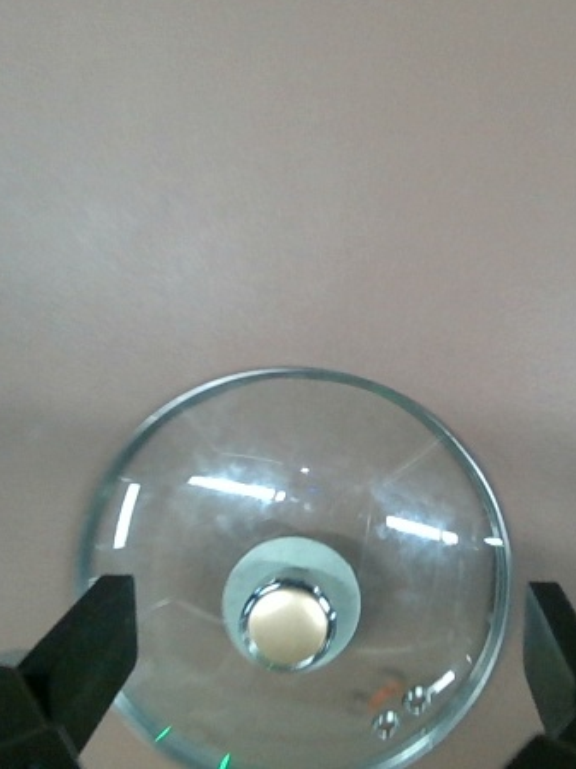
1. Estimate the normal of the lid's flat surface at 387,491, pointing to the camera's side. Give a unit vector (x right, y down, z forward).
(-0.09, 0.05, -0.99)
